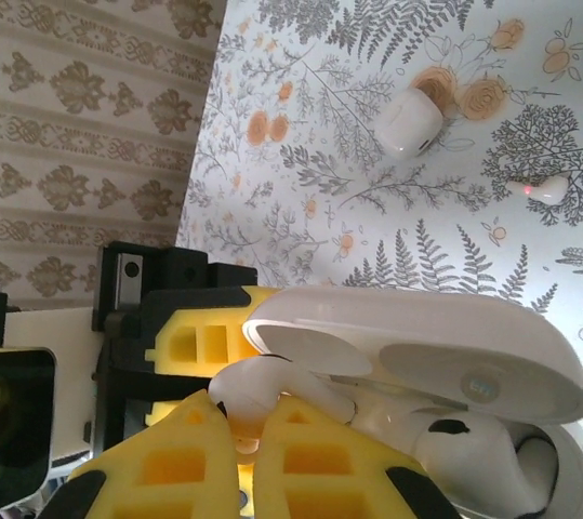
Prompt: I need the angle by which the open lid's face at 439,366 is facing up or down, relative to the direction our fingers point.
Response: 27° down

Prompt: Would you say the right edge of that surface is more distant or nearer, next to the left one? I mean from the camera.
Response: nearer

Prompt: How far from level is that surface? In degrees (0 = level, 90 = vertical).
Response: 49°

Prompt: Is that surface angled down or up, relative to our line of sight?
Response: down

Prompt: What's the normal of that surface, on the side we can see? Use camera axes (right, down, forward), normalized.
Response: [-0.40, 0.70, -0.59]

